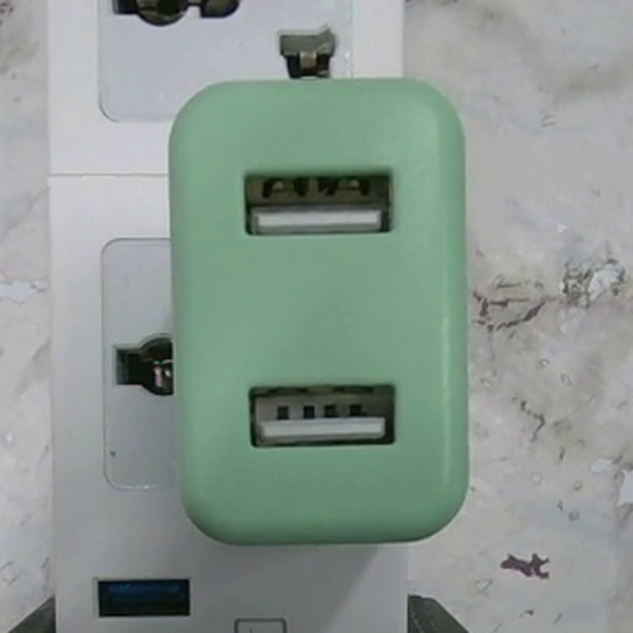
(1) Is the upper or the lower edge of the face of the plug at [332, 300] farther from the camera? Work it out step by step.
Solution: Normal (right, down, forward): x=0.02, y=-0.14, z=-0.99
Result: the upper edge
